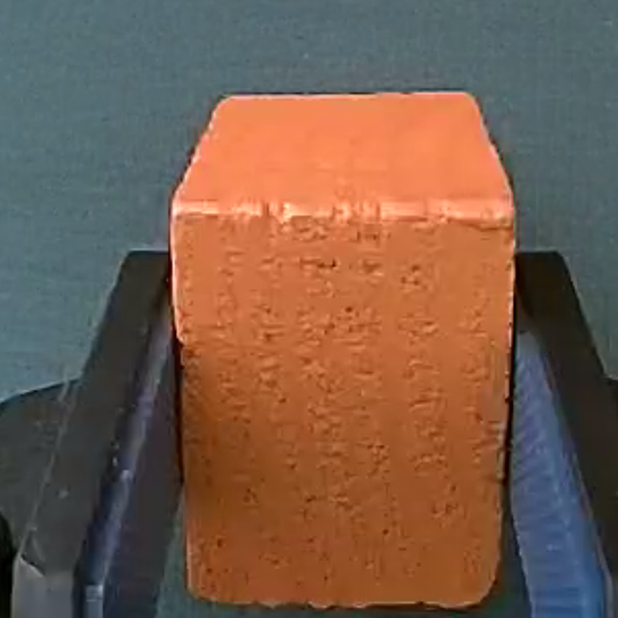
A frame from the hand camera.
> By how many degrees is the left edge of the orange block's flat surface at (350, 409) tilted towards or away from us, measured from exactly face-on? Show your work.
Normal (right, down, forward): [-0.06, 0.41, -0.91]
Result: 2° away from us
